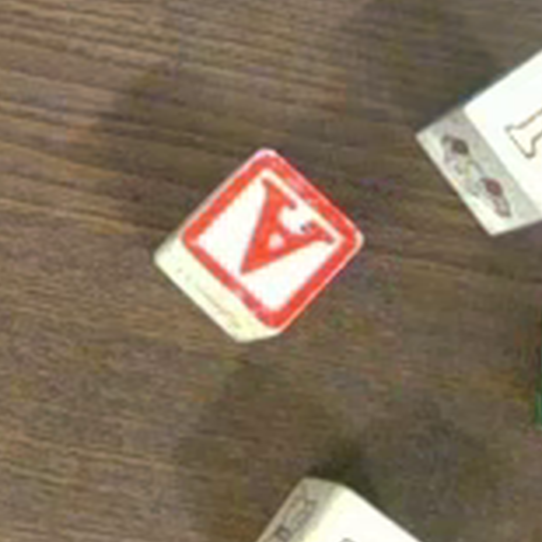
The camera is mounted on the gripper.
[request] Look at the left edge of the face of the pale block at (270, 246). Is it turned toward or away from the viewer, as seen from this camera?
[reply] toward
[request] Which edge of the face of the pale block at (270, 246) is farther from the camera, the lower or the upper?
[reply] upper
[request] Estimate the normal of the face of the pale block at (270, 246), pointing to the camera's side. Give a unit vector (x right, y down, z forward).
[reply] x=0.24, y=-0.12, z=-0.96
